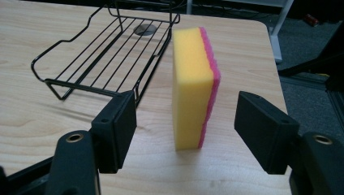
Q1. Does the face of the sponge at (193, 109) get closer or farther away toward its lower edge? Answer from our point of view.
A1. farther away

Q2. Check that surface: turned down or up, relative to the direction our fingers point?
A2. down

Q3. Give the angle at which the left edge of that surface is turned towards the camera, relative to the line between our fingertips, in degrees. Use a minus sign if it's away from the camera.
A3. 1

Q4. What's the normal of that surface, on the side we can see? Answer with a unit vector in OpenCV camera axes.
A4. x=0.03, y=0.76, z=-0.65

